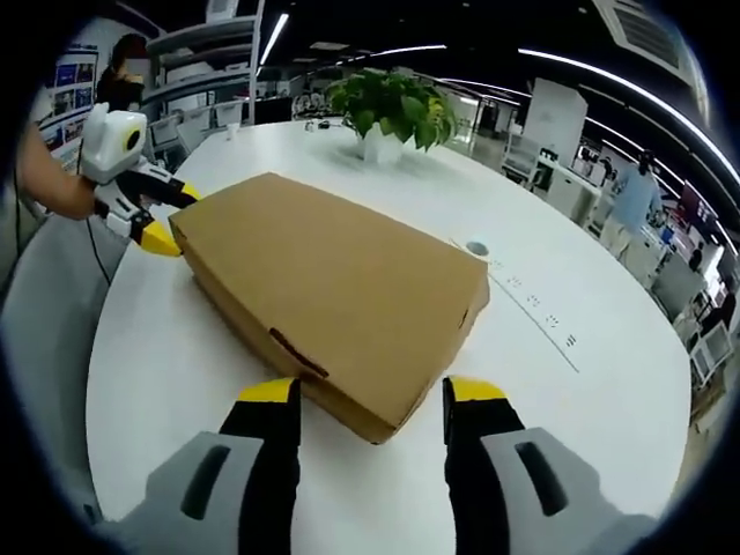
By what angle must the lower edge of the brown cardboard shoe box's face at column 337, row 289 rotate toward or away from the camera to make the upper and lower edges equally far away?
Turn it 43° away from the camera.
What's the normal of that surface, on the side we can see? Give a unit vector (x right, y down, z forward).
x=0.07, y=-0.72, z=-0.69
